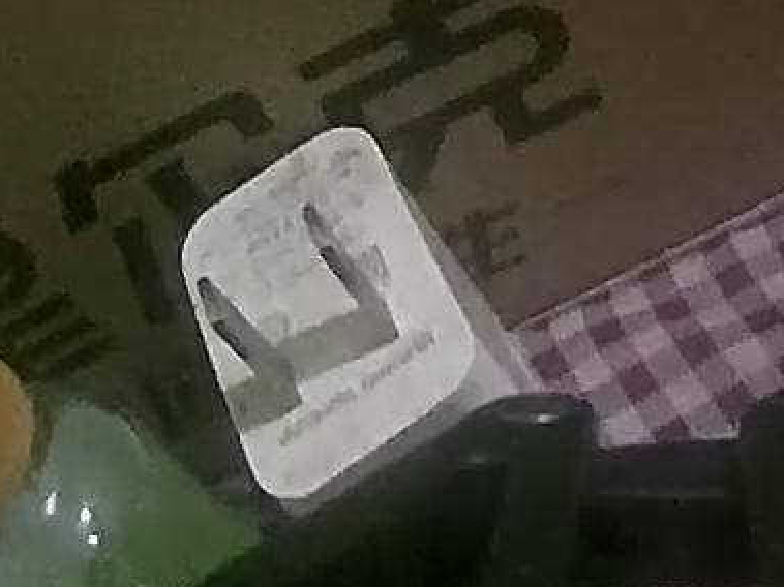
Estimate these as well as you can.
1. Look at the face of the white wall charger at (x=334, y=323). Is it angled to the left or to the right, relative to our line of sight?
left
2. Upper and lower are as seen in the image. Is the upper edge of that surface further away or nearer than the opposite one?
further away
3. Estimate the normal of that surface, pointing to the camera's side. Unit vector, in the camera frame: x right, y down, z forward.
(-0.40, -0.53, -0.75)
